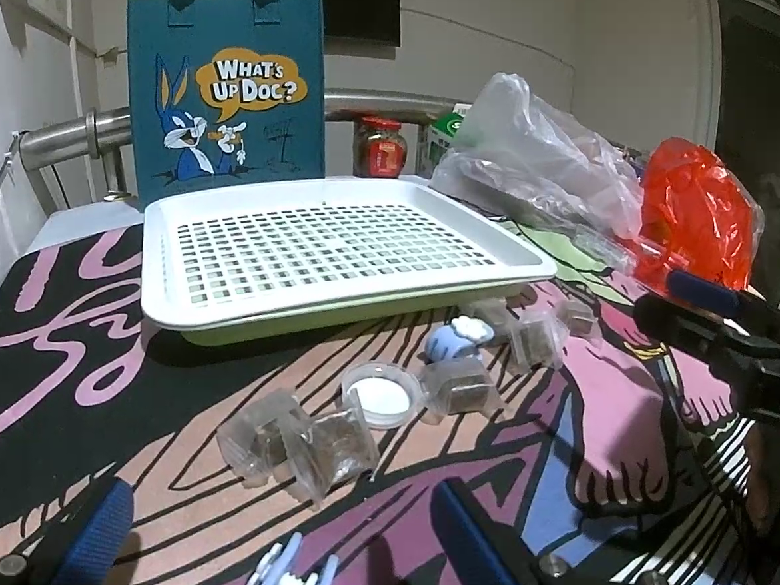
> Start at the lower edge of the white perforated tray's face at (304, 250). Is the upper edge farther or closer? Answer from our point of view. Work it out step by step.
Normal (right, down, forward): x=0.14, y=-0.87, z=-0.48
Result: farther
